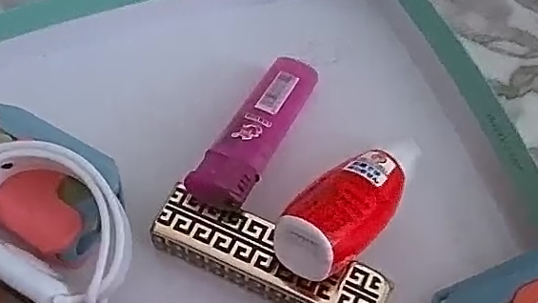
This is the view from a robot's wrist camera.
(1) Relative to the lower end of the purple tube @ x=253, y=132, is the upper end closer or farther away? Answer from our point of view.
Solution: farther away
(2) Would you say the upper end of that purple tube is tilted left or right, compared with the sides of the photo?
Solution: right
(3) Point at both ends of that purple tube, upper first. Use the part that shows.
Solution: x=301, y=60 and x=205, y=205
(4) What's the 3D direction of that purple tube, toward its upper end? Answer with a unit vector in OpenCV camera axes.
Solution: x=0.38, y=-0.61, z=0.70
